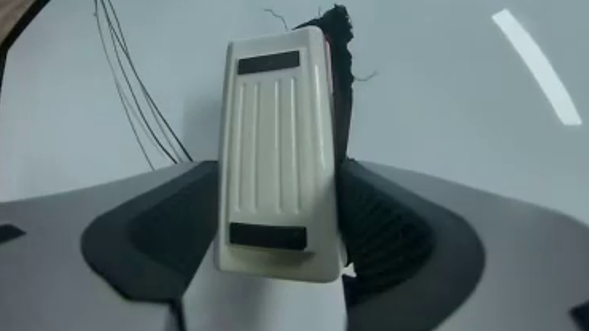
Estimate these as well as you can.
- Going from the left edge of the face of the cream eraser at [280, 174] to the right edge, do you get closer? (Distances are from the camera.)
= Yes
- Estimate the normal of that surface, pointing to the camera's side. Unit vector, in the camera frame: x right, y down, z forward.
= (-0.20, -0.05, -0.98)
